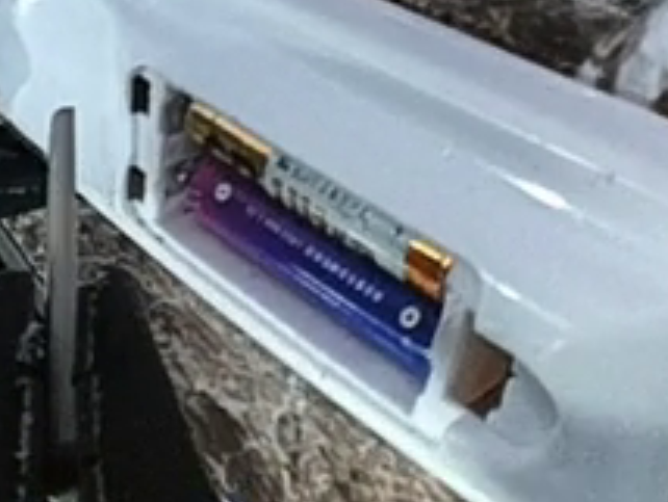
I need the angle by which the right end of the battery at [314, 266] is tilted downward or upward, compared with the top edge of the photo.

34 degrees down

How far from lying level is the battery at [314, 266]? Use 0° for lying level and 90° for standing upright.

1 degree

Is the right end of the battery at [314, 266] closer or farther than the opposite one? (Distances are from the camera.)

closer

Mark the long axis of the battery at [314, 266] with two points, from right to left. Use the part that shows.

[445, 353] and [186, 177]

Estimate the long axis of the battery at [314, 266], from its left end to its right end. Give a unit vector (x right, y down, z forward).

(0.70, 0.47, -0.54)

